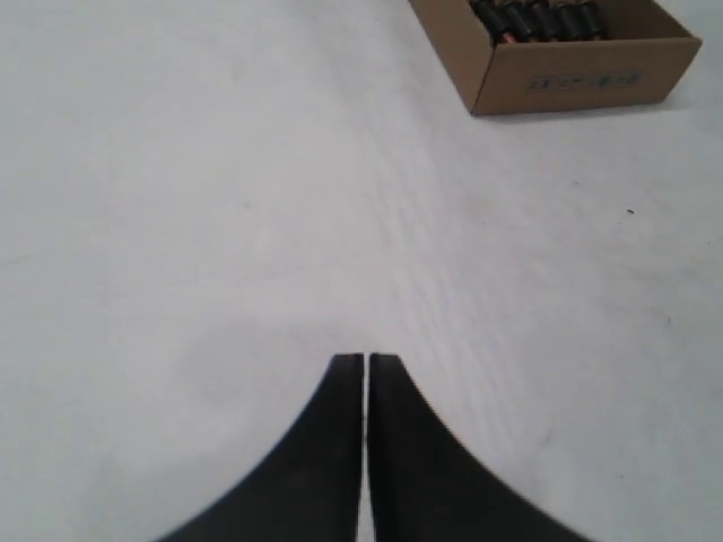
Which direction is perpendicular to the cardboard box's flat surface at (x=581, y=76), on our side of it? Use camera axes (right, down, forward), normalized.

(0.22, 0.84, -0.50)

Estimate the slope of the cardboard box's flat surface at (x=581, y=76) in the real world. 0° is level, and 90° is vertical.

88°.

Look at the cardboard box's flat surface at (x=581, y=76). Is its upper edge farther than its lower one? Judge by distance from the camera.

No.

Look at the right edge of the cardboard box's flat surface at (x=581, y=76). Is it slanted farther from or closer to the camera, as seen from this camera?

Farther.

